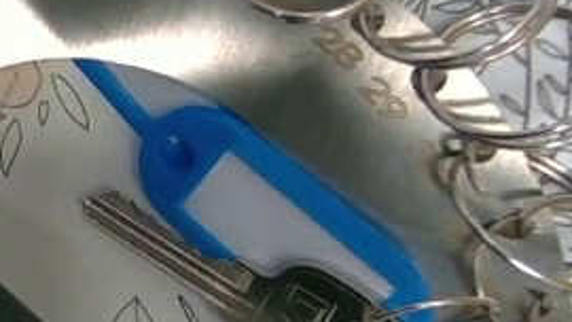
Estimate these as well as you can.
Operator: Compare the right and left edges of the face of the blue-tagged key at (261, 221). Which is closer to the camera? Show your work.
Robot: Normal (right, down, forward): [-0.25, 0.34, -0.91]
Result: the right edge
